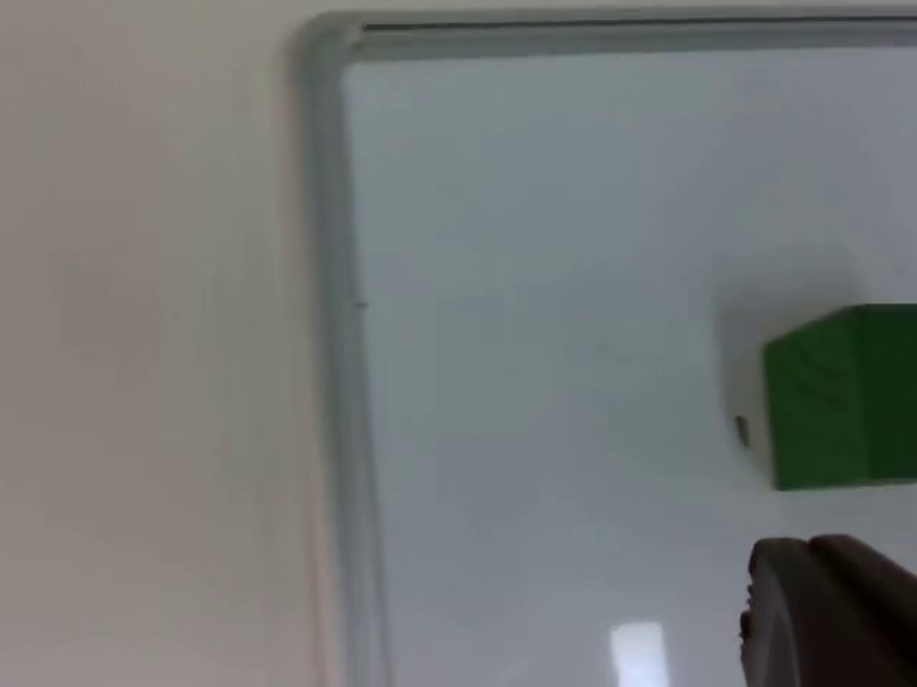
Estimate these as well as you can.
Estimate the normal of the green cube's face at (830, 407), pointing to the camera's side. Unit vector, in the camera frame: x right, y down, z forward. (-0.99, 0.03, -0.12)
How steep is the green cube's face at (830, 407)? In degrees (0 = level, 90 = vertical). 88 degrees
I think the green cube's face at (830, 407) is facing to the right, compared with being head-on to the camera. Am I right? nope
